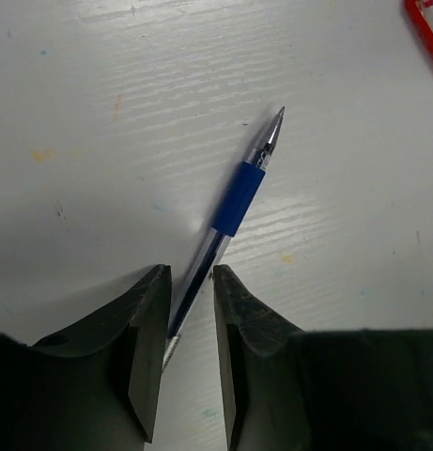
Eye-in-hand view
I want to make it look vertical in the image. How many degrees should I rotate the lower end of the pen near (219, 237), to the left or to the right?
Turn it 27 degrees to the right

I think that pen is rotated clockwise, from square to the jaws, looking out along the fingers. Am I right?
Yes

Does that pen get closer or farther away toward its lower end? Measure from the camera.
Farther away

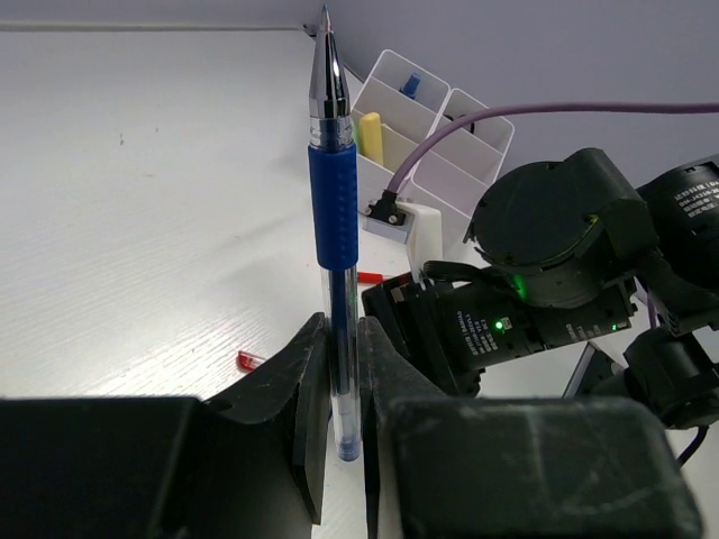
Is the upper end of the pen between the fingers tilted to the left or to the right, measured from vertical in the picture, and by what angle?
3 degrees to the left

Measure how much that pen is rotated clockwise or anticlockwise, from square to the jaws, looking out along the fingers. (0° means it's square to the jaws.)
0 degrees

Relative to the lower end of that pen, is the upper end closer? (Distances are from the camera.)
Yes

